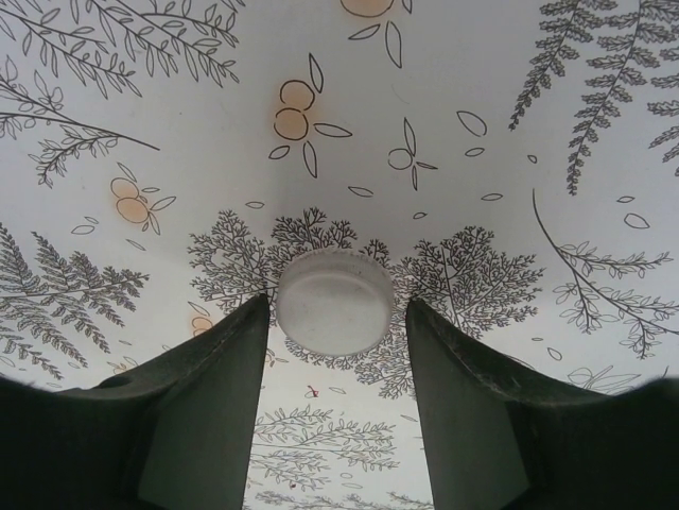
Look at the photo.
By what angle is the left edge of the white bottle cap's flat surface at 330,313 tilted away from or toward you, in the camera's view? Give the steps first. Normal (right, down, forward): (-0.07, 0.53, -0.85)
Result: away by 6 deg
